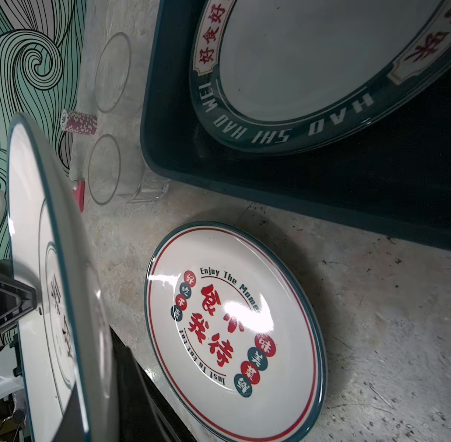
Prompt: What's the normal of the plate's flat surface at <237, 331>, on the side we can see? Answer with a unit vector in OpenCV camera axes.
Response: x=-0.58, y=0.00, z=-0.82

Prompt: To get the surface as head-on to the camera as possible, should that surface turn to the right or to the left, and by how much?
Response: turn it 36° to the right

